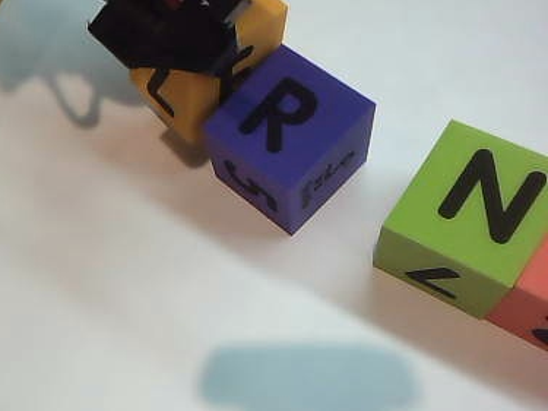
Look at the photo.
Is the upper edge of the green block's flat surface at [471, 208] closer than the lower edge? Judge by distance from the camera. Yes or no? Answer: No
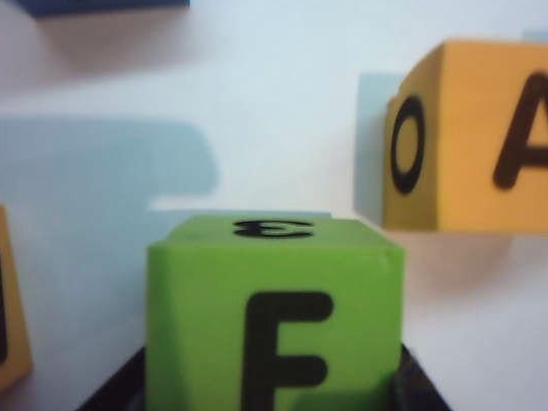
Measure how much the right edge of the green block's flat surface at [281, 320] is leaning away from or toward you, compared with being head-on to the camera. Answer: Away from me by 2 degrees
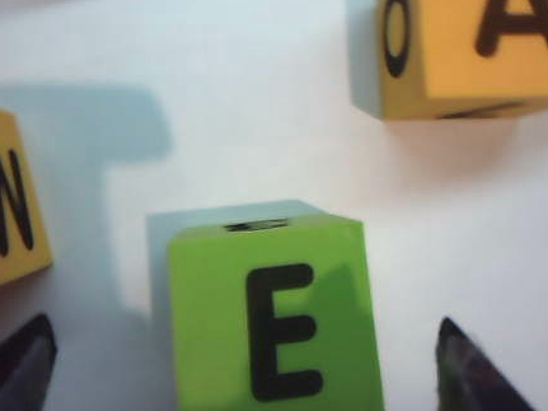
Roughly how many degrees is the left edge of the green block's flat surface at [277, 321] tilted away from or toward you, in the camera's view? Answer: Toward me by 6 degrees
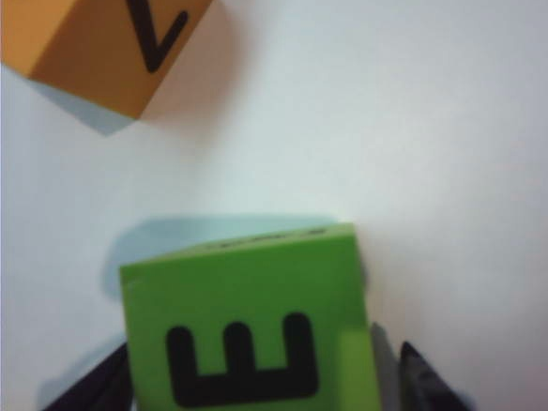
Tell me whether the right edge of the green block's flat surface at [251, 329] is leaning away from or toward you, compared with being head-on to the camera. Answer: Toward me
